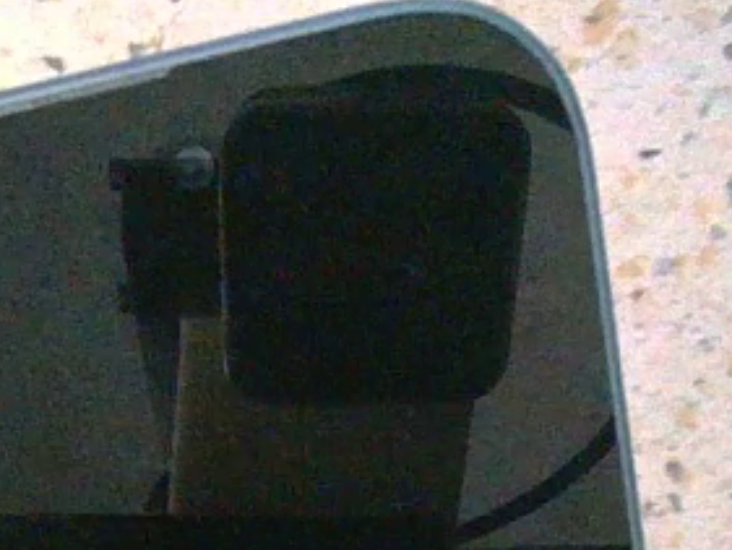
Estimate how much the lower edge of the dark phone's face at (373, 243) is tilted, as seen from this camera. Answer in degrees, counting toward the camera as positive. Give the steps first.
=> Normal (right, down, forward): (0.03, 0.00, -1.00)
Result: 2
